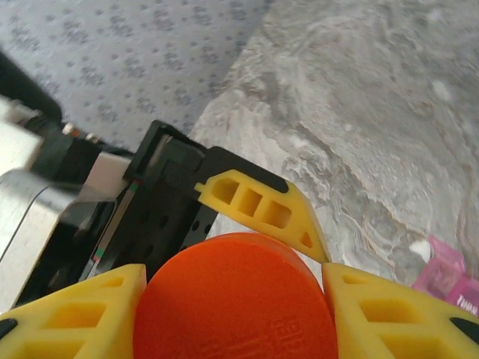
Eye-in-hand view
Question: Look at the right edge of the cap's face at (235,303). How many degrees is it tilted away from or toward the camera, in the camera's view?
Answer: 7 deg toward the camera

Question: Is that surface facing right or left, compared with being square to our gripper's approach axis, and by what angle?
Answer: 9 deg left

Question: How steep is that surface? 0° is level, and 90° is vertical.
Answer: 43 deg

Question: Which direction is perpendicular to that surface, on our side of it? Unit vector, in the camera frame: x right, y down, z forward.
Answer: x=-0.11, y=-0.07, z=-0.99

